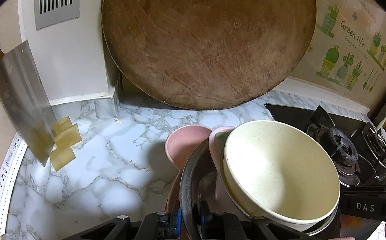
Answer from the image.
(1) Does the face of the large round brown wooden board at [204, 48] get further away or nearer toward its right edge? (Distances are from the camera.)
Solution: further away
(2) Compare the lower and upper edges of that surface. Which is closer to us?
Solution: upper
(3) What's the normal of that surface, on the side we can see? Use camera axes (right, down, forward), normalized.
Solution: x=0.25, y=0.69, z=-0.68
